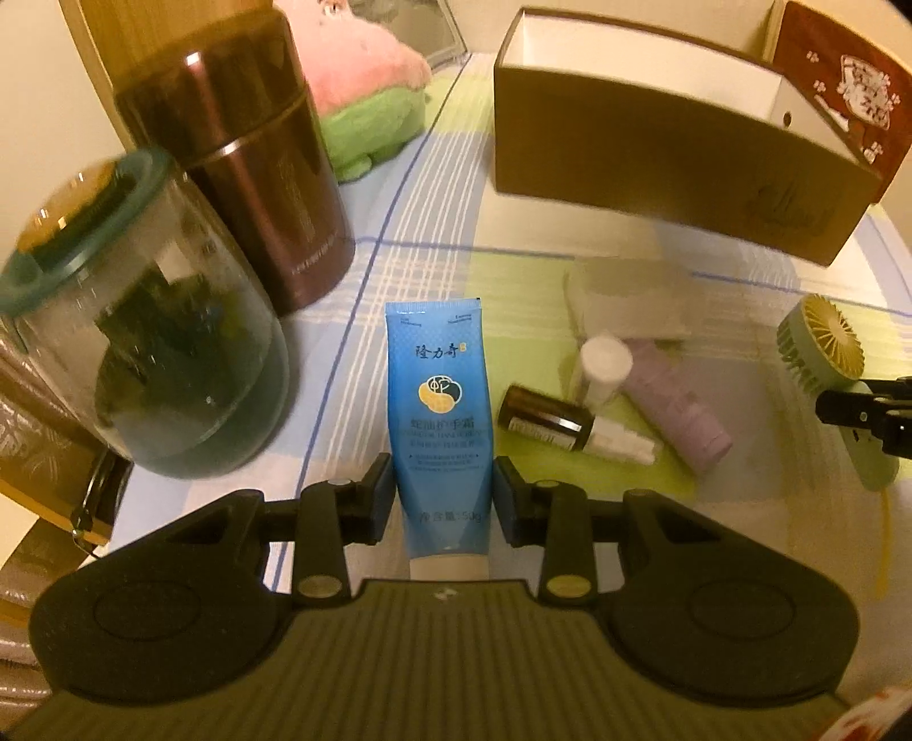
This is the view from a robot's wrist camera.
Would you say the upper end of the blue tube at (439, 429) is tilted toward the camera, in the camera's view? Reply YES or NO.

NO

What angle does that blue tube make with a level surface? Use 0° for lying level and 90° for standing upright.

4 deg

